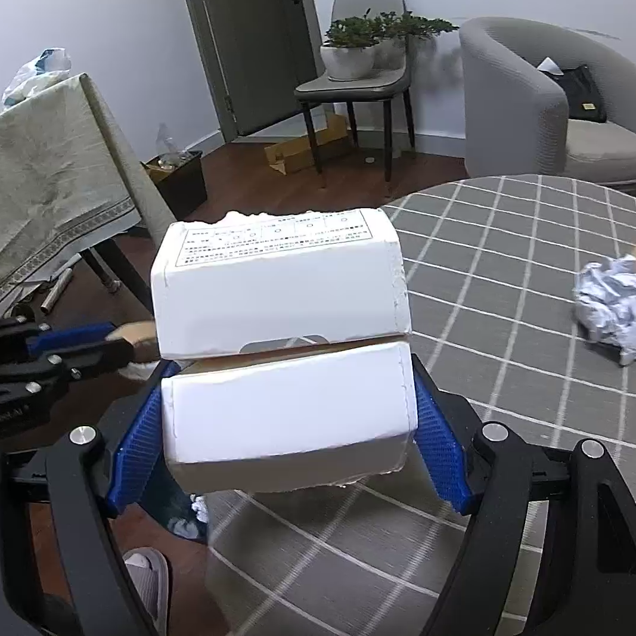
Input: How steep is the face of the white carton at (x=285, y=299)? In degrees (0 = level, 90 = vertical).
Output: 50 deg
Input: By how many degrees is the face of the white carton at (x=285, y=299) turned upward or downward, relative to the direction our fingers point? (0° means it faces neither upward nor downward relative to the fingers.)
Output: upward by 18 deg
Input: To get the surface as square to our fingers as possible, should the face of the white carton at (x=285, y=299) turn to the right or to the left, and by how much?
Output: turn it to the right by 2 deg
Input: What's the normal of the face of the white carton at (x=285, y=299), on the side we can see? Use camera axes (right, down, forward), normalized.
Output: (0.05, 0.09, -1.00)
